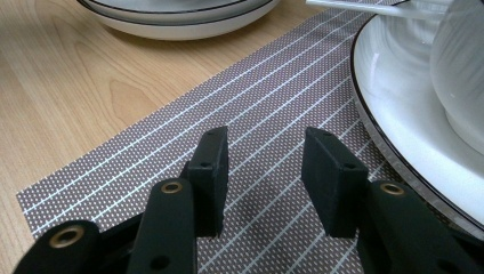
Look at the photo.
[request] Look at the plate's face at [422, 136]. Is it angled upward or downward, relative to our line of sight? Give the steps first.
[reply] Normal (right, down, forward): [0.02, -0.56, -0.83]
Result: Upward
